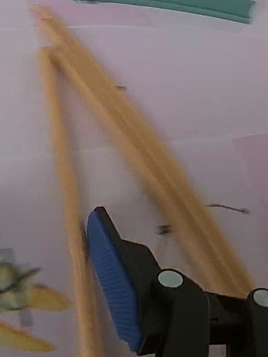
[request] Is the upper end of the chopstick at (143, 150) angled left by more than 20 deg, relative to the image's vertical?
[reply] yep
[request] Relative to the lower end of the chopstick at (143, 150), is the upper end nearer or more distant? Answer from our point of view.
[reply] more distant
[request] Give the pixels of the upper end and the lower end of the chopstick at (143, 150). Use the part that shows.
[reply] (32, 8) and (237, 301)
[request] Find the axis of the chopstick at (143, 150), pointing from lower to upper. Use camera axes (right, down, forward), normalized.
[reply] (-0.53, -0.79, 0.30)
